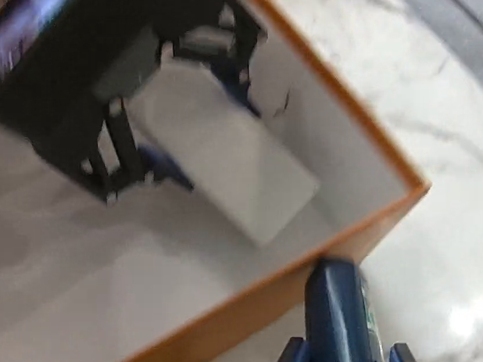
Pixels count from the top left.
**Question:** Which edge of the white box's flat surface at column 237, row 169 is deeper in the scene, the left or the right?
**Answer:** Right.

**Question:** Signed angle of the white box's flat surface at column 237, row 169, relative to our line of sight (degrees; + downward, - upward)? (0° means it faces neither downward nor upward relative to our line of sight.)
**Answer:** -1

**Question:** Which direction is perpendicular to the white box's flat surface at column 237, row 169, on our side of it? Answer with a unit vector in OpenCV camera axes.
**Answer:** (0.41, 0.00, -0.91)

